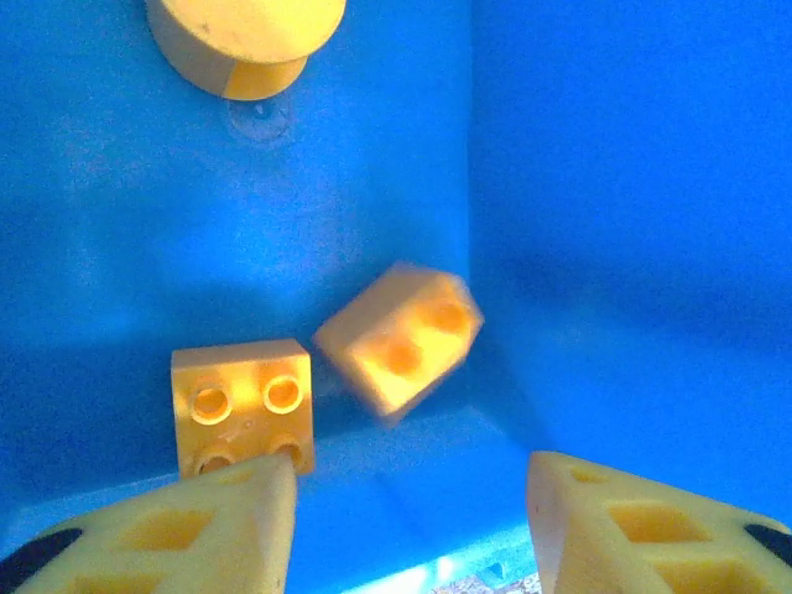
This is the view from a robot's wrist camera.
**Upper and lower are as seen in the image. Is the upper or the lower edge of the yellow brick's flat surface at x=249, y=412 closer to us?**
the upper edge

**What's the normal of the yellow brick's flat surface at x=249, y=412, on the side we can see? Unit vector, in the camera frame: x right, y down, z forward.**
[0.39, 0.08, -0.92]

